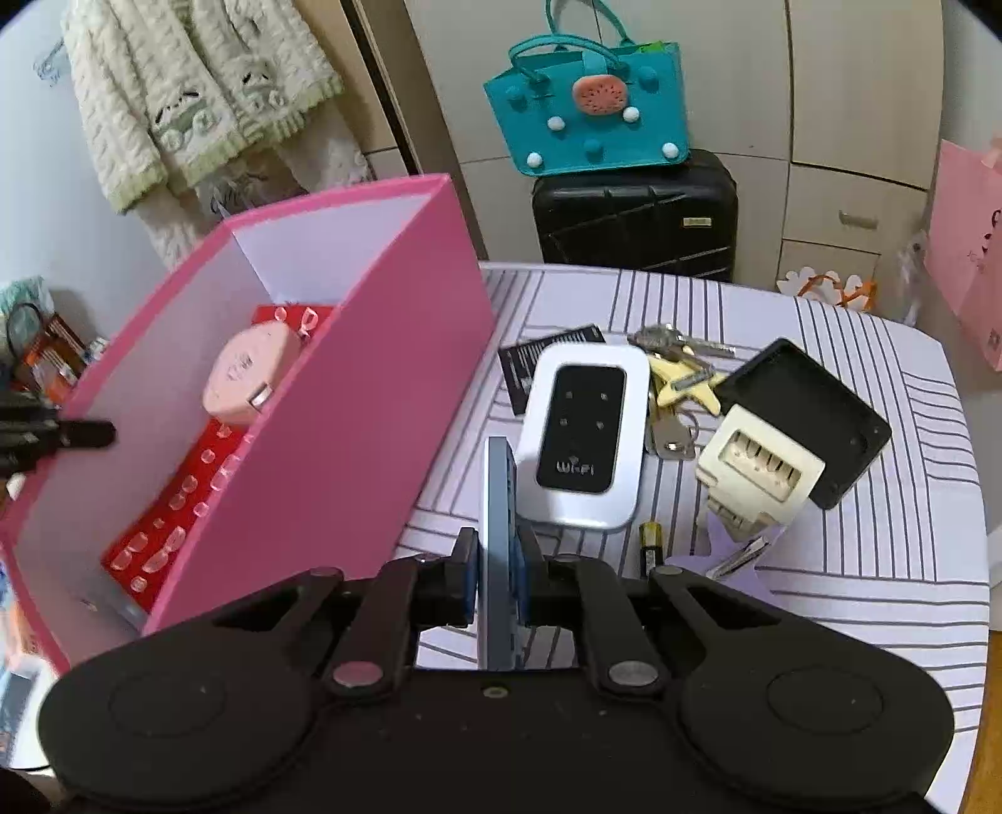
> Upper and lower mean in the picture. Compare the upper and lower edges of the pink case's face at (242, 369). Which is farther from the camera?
The upper edge
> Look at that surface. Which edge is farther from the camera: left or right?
The left edge
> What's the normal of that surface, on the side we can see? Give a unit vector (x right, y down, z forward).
x=-0.23, y=-0.54, z=-0.81
